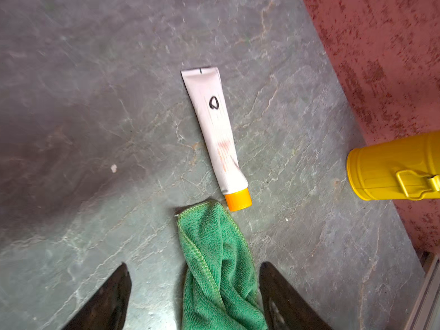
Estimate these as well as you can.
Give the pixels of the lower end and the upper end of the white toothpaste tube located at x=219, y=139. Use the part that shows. x=239, y=210 and x=197, y=64
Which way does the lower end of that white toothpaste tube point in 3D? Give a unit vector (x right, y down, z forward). (0.28, 0.95, -0.15)
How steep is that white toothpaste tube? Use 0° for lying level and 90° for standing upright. 5 degrees.
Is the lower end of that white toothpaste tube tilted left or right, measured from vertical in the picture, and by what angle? 16 degrees right.
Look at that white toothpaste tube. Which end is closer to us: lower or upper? The lower end.
